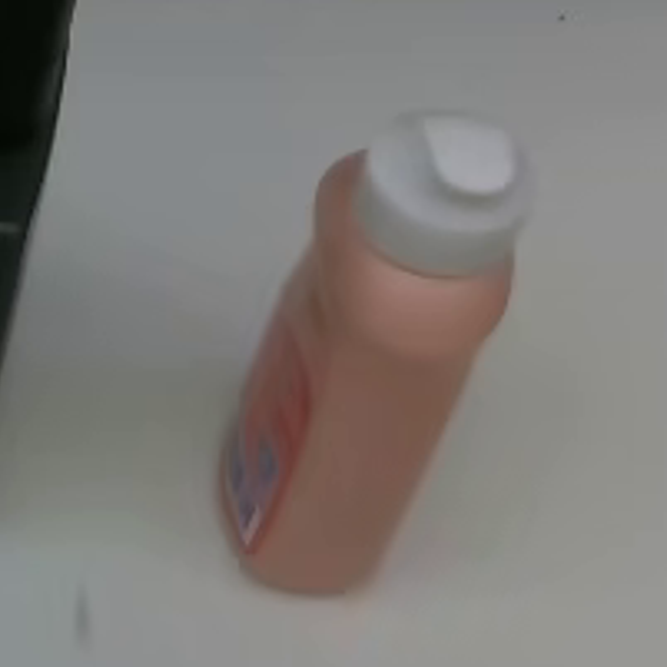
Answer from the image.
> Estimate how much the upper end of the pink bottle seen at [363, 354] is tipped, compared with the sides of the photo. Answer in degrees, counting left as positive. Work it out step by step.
Ends: upper [460, 112]; lower [271, 587]
Result: -22
